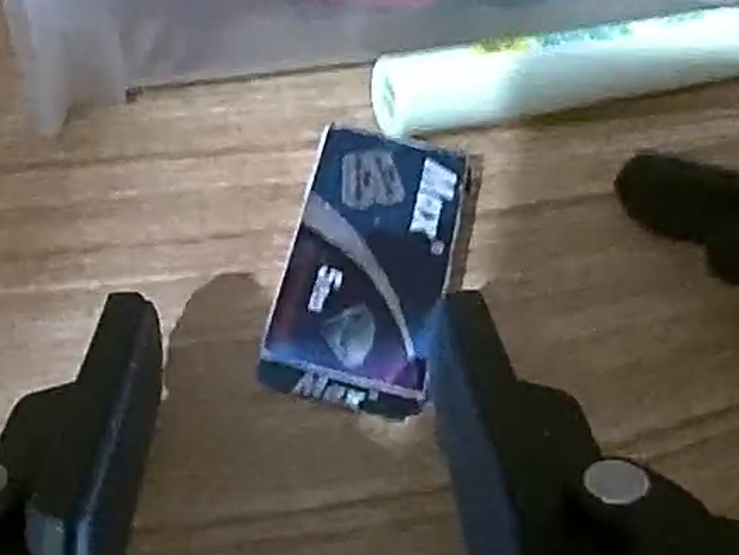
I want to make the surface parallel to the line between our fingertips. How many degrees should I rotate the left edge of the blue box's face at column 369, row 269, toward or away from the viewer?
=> Turn it 6° away from the viewer
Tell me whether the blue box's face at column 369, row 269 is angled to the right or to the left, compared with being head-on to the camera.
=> Right
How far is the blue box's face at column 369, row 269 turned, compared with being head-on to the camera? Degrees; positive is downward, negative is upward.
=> -26
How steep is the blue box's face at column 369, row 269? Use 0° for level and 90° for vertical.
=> 2°
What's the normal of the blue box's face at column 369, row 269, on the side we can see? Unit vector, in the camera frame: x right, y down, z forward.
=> (0.19, -0.42, -0.89)
